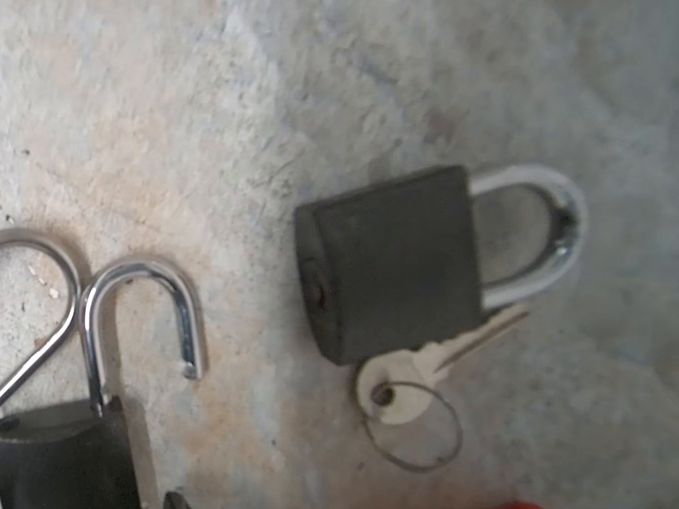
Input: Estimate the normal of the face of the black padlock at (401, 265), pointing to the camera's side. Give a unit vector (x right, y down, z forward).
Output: (0.49, 0.17, -0.85)
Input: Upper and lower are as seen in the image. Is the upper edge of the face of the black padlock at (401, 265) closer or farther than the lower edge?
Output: closer
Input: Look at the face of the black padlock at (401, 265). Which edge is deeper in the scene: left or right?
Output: right
